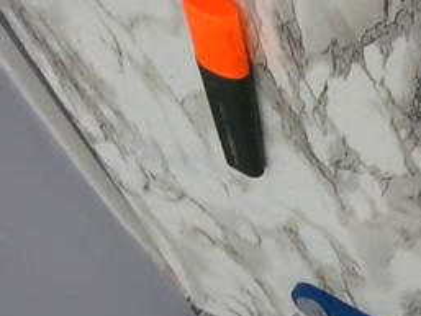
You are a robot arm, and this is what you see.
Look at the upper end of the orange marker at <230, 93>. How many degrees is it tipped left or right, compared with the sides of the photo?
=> Left by 12 degrees.
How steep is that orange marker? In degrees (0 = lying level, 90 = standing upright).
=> 2 degrees.
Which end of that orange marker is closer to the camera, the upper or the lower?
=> The upper end.
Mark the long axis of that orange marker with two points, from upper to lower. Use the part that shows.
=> <210, 0> and <248, 176>
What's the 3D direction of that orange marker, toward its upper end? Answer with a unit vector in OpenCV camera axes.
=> (-0.14, -0.67, -0.73)
